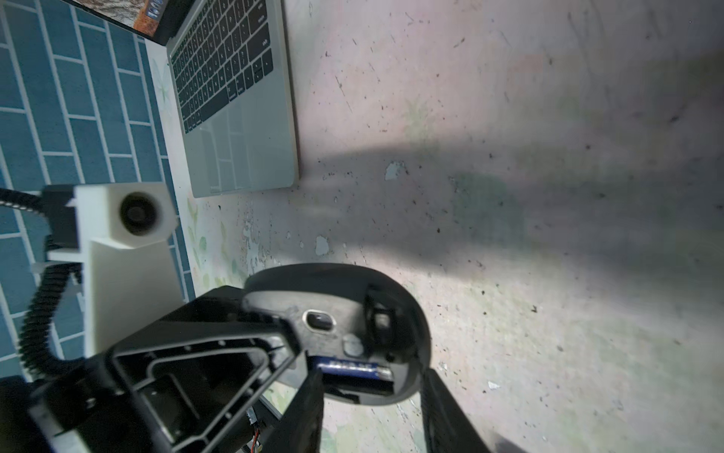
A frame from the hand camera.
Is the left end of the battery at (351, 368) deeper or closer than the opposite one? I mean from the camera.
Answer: Deeper.
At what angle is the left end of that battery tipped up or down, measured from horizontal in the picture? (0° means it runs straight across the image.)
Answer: Up by 8 degrees.
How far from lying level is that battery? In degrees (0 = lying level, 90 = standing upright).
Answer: 28 degrees.
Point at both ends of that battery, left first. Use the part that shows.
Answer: (308, 363) and (393, 374)
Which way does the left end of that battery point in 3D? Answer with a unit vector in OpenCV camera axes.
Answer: (-0.97, 0.00, 0.25)
